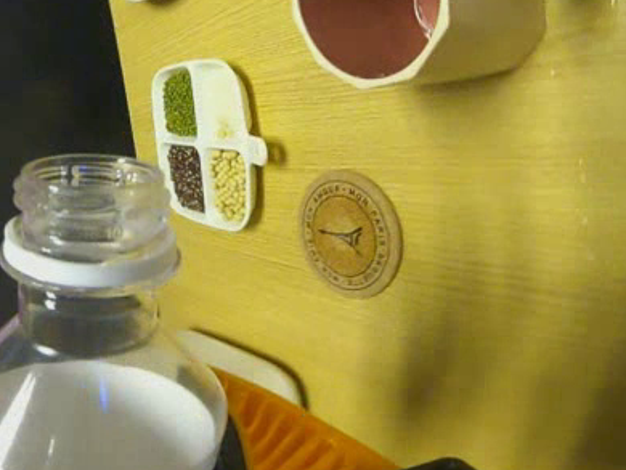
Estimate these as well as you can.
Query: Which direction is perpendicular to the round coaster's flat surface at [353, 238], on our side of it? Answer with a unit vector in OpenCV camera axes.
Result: (-0.77, 0.20, -0.61)
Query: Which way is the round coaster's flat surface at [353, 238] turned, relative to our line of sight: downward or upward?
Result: downward
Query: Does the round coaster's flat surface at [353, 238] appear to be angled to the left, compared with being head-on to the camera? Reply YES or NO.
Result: YES
